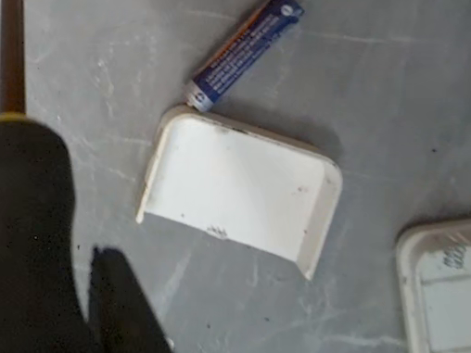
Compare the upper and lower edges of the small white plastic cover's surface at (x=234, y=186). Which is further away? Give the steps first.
Normal (right, down, forward): x=0.25, y=0.42, z=-0.87
Result: The lower edge.

